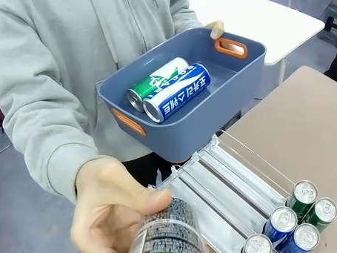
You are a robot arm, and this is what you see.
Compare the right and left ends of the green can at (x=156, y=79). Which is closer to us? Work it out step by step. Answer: Ends: right (x=185, y=59); left (x=128, y=100)
Axis, left to right (right, down, forward): [0.70, -0.60, 0.39]
Result: Left
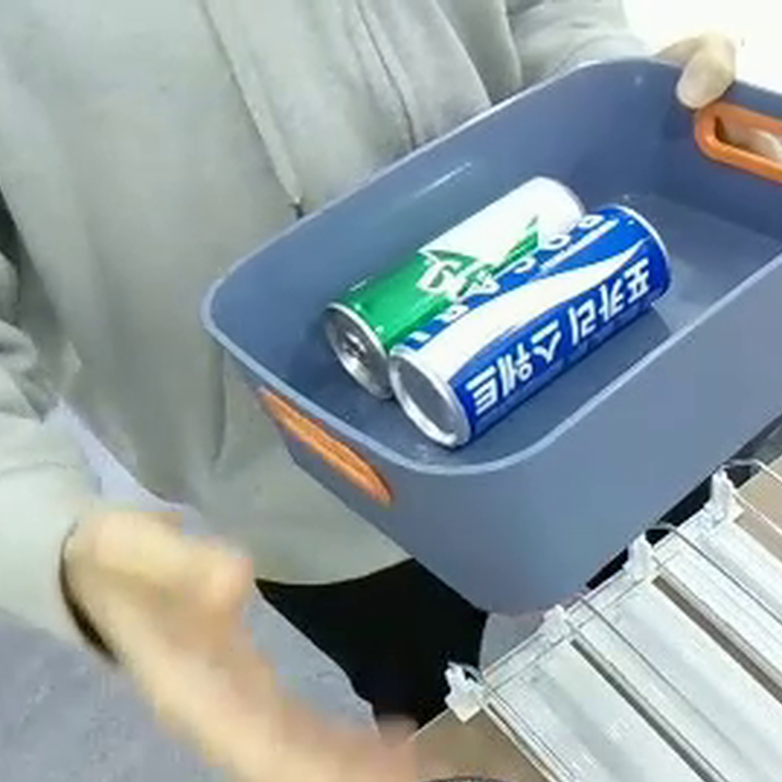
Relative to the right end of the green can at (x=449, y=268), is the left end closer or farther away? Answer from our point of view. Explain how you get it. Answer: Ends: left (x=330, y=350); right (x=570, y=189)
Axis, right to left (right, down, forward): [-0.76, 0.57, -0.31]
Result: Closer
